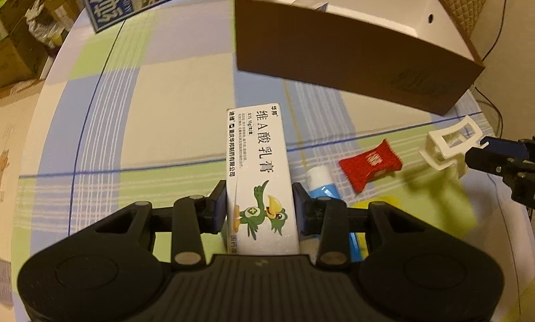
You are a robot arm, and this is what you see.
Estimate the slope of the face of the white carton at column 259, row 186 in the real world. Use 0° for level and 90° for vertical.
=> 10°
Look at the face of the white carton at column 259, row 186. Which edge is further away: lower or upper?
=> the upper edge
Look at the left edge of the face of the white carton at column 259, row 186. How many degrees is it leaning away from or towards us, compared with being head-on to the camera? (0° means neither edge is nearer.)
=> away from us by 7°
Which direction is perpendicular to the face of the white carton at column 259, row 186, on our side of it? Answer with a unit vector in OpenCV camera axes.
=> x=-0.08, y=-0.48, z=-0.87
